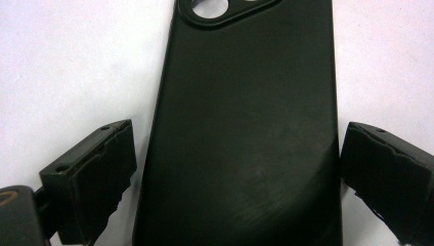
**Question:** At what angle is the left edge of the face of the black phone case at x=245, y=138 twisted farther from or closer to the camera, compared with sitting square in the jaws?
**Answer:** 0°.

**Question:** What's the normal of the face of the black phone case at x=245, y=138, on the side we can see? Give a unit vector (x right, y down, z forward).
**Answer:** [0.00, -0.20, -0.98]

